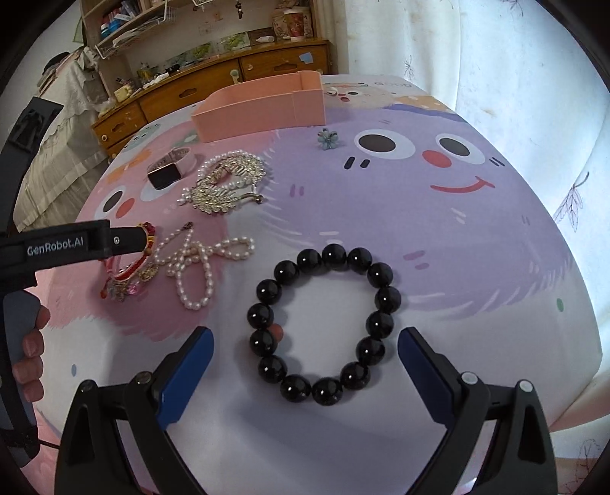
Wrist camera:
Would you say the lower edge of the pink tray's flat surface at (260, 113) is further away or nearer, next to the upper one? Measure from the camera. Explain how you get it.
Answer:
Normal (right, down, forward): x=-0.03, y=0.83, z=-0.56
Result: further away
